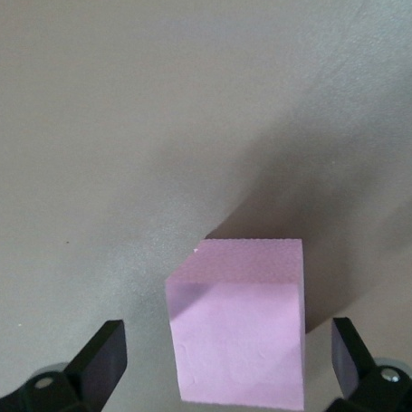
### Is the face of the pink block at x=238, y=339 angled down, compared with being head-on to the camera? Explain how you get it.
Normal (right, down, forward): [-0.27, 0.24, -0.93]
Result: Yep

